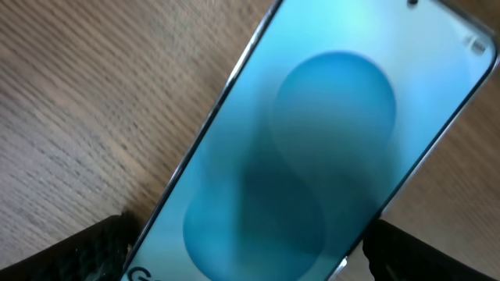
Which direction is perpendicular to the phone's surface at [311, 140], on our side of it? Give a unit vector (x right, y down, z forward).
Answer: [0.00, 0.18, -0.98]
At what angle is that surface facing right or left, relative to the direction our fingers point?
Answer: 0 degrees
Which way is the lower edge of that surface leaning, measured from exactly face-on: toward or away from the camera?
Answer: away
